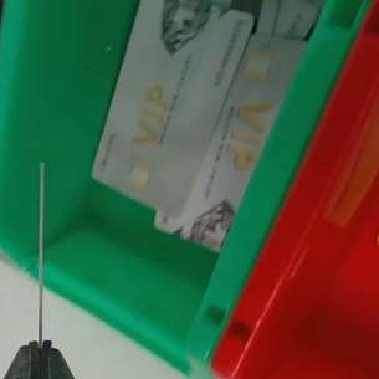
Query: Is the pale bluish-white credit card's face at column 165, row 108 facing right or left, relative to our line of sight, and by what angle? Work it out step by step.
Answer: Normal (right, down, forward): [-0.44, 0.07, -0.89]
Result: 29 degrees left
